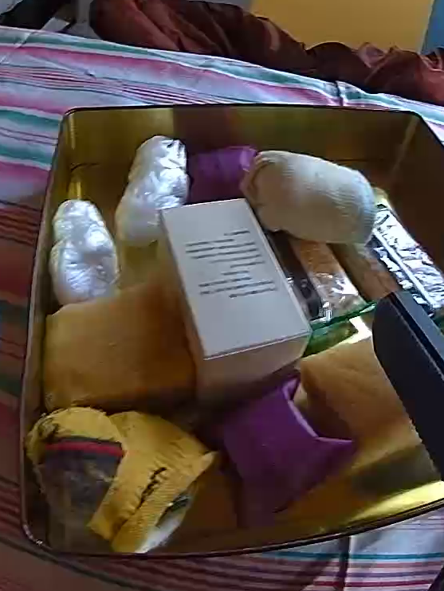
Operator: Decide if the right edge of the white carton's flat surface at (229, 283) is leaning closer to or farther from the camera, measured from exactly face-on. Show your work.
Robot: Normal (right, down, forward): [0.12, -0.62, -0.78]
Result: Farther.
